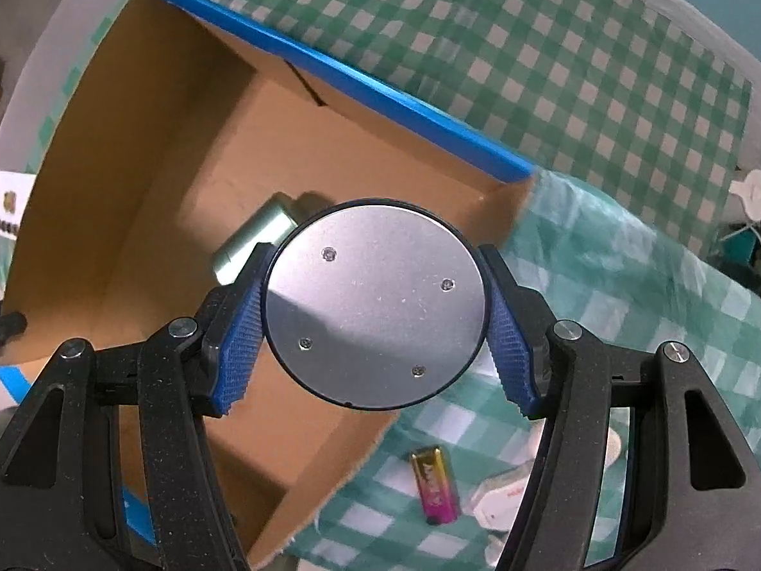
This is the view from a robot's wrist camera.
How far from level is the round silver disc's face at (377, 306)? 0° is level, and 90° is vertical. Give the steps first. Normal (right, down, forward): [0.00, 0.13, -0.99]
Up: [-0.10, 0.16, -0.98]
Result: 6 degrees
